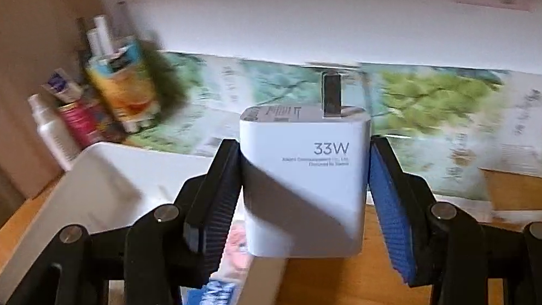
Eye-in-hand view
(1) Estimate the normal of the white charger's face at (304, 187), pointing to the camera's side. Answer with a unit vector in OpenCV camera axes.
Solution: [-0.13, 0.37, -0.92]
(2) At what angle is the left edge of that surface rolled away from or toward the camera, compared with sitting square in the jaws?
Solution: Away from the camera by 2°
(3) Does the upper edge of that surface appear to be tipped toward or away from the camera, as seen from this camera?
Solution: Toward the camera
